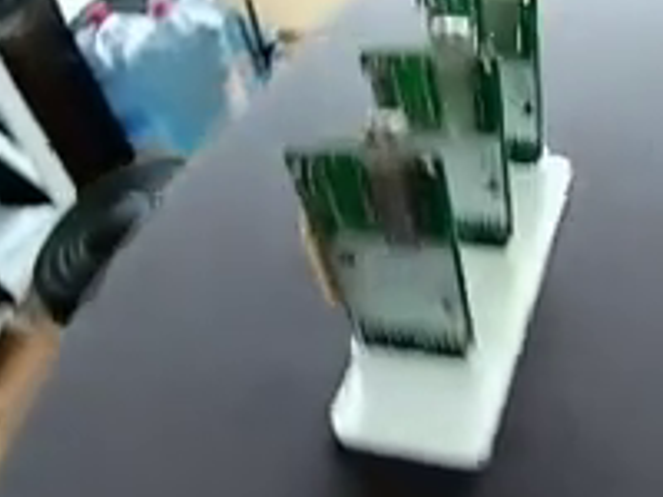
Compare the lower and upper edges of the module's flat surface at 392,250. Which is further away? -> The lower edge
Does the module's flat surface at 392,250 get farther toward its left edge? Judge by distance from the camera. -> Yes
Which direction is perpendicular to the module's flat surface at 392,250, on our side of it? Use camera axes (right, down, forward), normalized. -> (-0.31, 0.68, -0.67)
